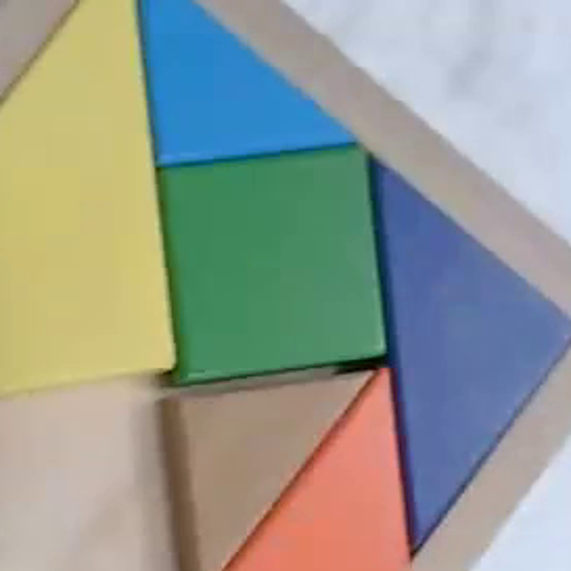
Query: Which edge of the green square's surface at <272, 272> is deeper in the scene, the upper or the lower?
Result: The upper edge.
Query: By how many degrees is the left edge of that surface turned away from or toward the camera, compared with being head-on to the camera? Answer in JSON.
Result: {"direction": "toward", "degrees": 18}
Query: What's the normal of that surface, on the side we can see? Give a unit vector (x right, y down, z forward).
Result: [0.32, -0.20, -0.93]
